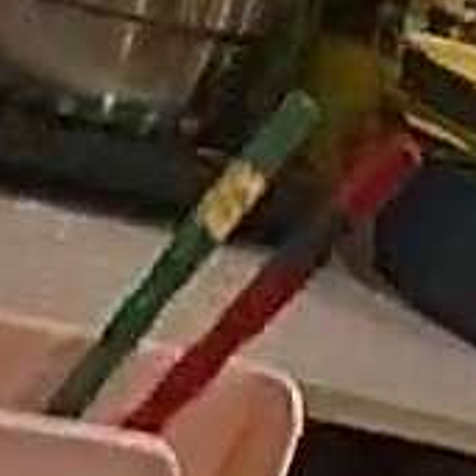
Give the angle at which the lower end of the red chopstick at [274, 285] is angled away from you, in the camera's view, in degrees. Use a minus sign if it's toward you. 0
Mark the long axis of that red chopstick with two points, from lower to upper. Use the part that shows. [135, 437] and [413, 134]
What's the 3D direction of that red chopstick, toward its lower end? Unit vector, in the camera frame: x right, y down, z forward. (-0.67, 0.74, 0.00)
